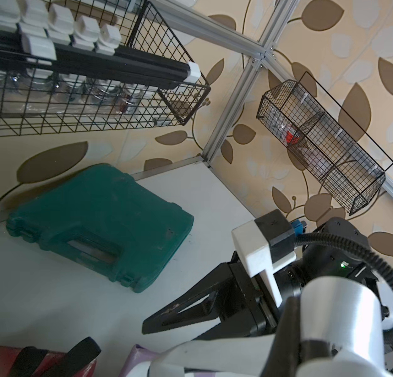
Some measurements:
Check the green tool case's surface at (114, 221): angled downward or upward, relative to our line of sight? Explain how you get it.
Normal (right, down, forward): x=0.33, y=-0.62, z=-0.71
Result: Up
